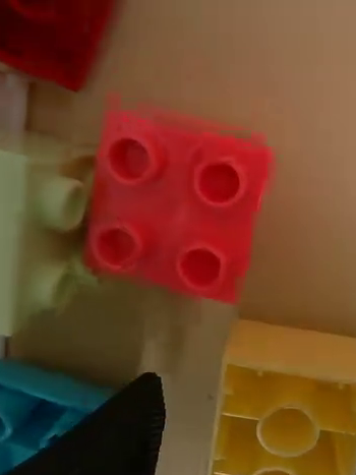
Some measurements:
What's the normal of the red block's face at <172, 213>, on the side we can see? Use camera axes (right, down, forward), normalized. [-0.25, 0.20, -0.95]
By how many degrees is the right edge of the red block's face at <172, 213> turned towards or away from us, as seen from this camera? 15 deg towards us
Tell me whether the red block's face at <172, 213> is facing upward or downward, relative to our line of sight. downward
